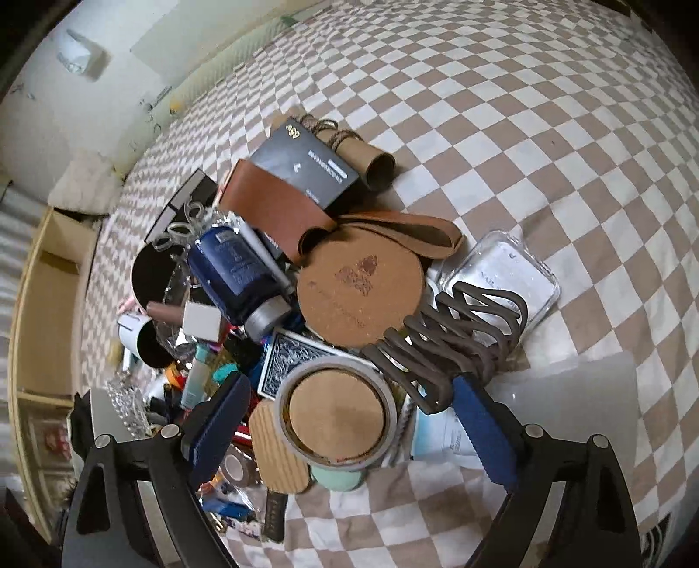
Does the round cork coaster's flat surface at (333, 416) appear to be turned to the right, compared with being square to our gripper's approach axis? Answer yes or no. No.
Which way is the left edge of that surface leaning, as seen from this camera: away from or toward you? Away from me.
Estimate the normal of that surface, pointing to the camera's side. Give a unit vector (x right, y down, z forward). (-0.16, -0.11, -0.98)
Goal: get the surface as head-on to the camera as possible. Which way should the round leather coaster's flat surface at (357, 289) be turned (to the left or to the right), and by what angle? Turn it to the right by 9°.
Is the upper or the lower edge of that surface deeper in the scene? The upper edge.
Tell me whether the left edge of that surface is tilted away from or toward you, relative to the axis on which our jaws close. Away from me.
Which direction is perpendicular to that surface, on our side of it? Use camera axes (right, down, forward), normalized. (-0.18, -0.29, -0.94)
